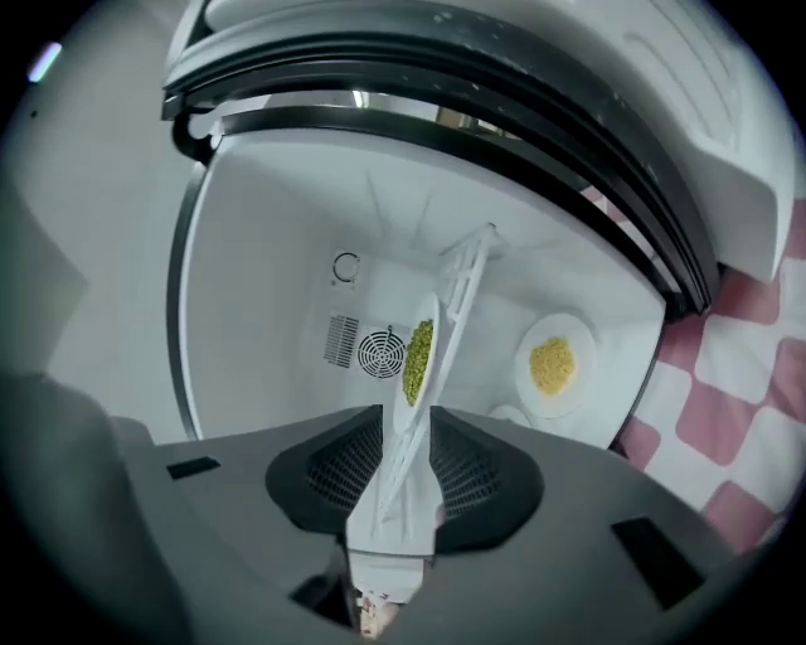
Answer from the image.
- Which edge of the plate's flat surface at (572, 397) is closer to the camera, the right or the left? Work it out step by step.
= Normal (right, down, forward): [-0.96, -0.25, -0.13]
Result: The right edge.
